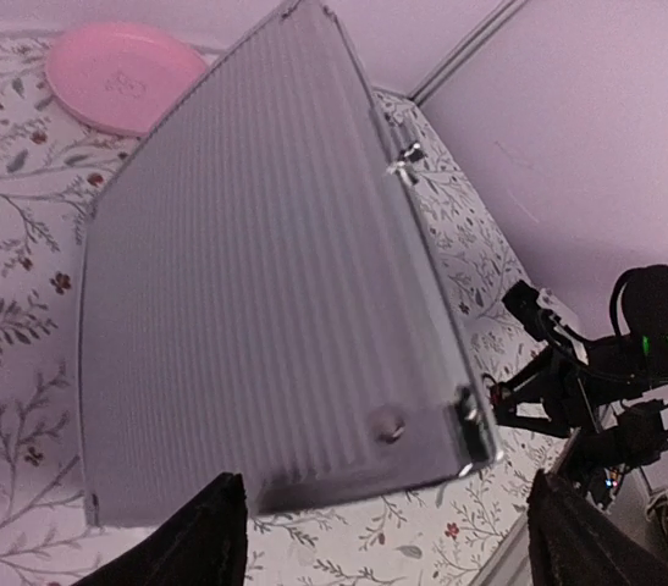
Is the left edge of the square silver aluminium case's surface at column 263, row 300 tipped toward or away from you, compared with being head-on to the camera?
away
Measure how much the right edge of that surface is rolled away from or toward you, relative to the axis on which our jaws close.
30 degrees toward
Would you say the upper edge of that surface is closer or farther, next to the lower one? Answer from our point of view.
farther
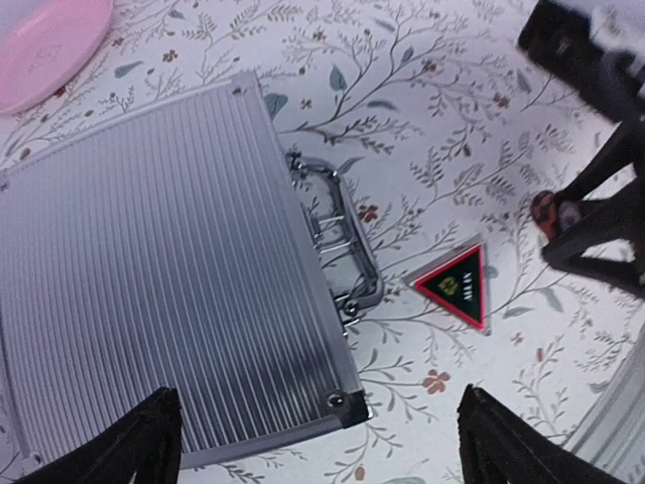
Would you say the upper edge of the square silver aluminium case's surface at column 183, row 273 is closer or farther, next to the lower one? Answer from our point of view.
farther
